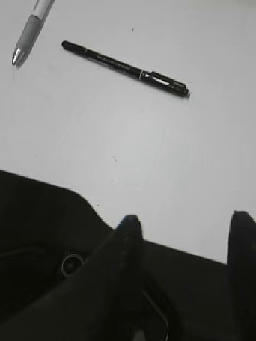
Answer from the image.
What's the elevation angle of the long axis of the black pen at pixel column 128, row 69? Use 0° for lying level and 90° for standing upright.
1°
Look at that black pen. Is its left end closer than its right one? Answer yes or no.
No
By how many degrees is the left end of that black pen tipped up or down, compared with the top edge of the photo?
21° up
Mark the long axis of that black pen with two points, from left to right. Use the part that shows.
column 61, row 43 and column 189, row 93
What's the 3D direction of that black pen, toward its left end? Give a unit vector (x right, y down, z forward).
x=-0.88, y=-0.38, z=0.30
